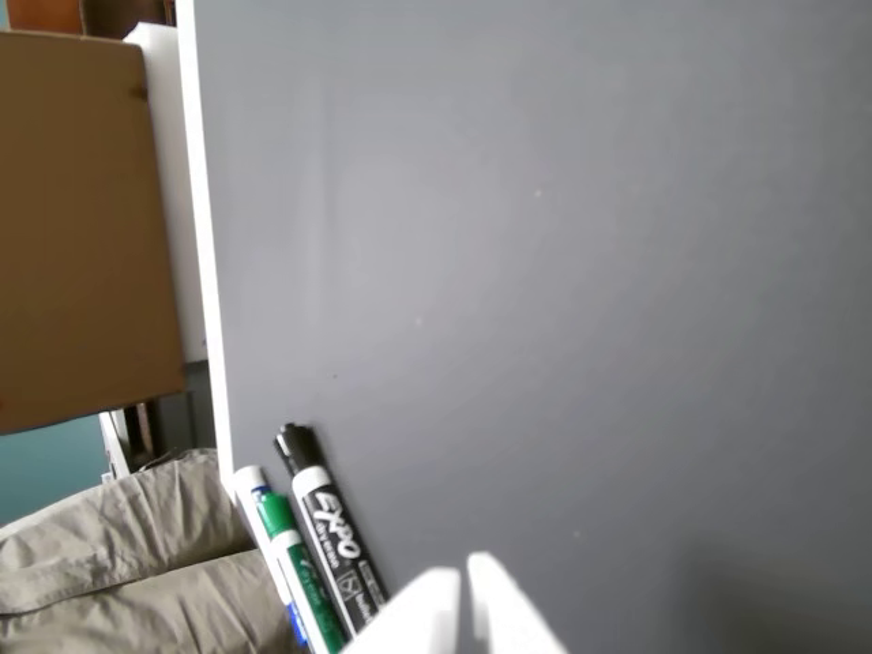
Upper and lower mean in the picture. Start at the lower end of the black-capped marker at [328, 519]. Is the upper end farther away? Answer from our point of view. Yes.
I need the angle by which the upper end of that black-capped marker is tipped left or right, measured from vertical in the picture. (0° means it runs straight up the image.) 22 degrees left.
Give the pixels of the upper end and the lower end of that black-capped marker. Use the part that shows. [289, 423] and [371, 626]
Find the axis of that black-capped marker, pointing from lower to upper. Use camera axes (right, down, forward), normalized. x=-0.48, y=-0.75, z=0.45
